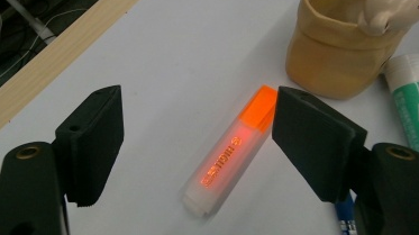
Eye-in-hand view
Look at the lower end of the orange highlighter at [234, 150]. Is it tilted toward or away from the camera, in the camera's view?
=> Toward.
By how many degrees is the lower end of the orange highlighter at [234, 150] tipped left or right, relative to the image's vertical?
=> Left by 34 degrees.
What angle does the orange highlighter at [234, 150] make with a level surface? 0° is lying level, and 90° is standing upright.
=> 1 degree.
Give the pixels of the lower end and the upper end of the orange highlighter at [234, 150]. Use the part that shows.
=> [192, 212] and [274, 89]
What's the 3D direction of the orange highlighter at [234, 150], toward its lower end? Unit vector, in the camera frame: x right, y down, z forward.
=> (-0.57, 0.79, -0.24)
